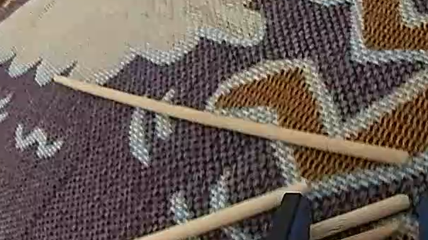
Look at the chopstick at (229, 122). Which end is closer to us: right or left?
the right end
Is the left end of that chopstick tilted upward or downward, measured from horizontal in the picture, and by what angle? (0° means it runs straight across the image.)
upward by 13°
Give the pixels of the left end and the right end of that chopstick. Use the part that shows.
(53, 79) and (408, 160)
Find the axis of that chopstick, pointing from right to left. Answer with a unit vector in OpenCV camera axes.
[-0.79, -0.18, 0.58]
